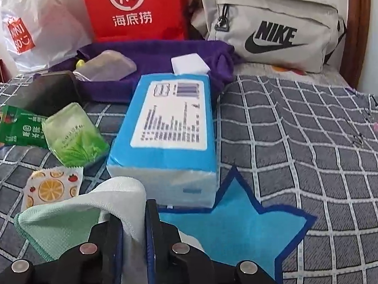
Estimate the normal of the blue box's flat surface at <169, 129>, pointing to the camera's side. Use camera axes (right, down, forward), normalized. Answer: [0.00, -0.71, -0.70]
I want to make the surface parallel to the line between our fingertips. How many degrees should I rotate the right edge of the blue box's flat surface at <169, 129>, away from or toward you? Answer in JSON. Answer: {"turn": "away", "degrees": 10}
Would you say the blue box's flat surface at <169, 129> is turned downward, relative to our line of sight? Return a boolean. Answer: False
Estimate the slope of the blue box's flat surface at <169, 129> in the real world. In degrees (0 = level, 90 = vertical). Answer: 1°.
